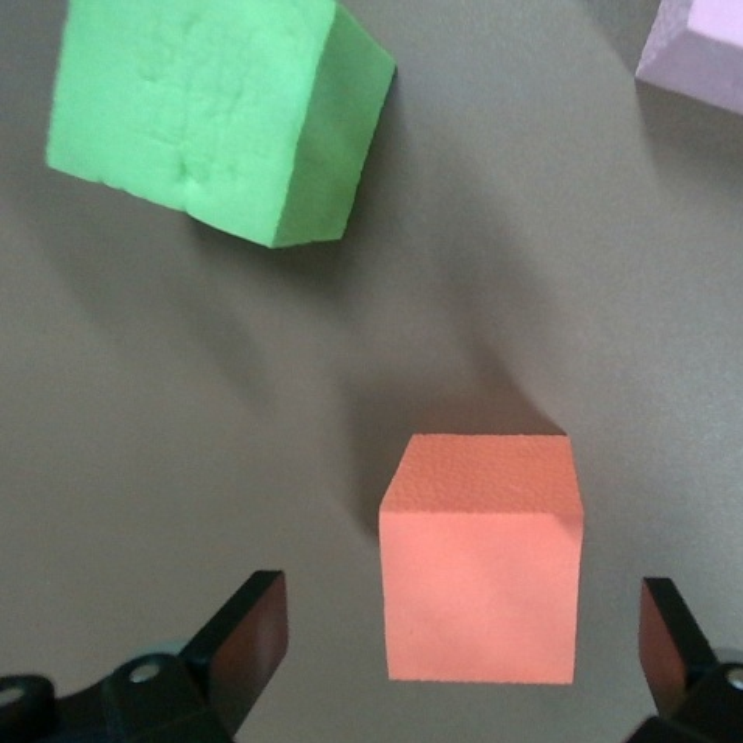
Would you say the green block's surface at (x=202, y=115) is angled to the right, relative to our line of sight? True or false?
False.

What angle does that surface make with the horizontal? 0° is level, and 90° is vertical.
2 degrees.

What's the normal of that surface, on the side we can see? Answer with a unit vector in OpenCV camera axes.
(-0.22, 0.29, -0.93)

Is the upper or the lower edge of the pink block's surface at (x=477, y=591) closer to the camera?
Upper.

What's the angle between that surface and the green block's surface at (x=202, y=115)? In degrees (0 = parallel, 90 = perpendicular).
3 degrees.

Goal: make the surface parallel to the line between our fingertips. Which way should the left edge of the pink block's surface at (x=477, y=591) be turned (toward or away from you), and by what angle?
Turn it 2 degrees toward me.

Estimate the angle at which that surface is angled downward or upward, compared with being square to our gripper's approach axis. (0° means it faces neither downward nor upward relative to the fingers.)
10 degrees down.

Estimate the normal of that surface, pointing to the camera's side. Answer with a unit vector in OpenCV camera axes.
(-0.23, 0.24, -0.94)

